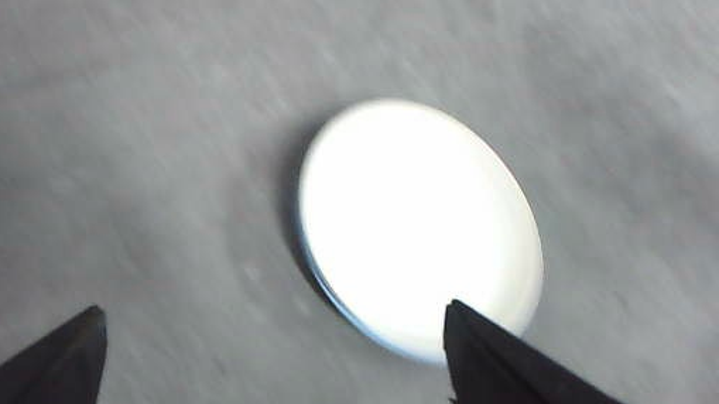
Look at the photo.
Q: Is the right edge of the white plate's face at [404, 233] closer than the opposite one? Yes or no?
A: no
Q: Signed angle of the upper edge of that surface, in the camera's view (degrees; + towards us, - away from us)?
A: -23
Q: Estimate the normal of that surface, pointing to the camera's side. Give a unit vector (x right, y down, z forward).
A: x=0.40, y=-0.39, z=-0.83
